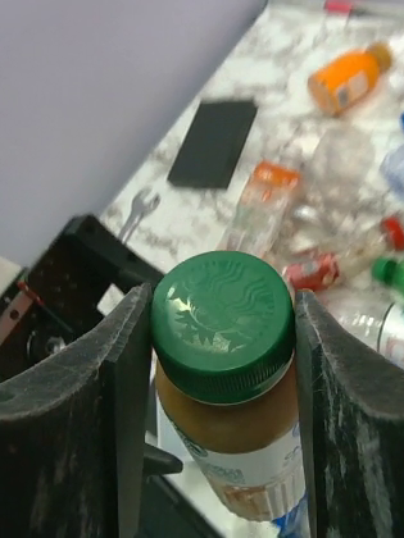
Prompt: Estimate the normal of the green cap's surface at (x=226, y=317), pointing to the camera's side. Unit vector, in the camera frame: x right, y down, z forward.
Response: (-0.18, -0.59, -0.79)

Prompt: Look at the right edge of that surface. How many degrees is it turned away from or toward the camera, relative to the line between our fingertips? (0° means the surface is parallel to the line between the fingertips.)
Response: 5 deg toward the camera

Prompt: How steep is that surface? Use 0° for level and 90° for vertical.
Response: 21 deg

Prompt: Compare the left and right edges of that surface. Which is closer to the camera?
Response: The right edge

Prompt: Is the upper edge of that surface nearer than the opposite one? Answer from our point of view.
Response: No

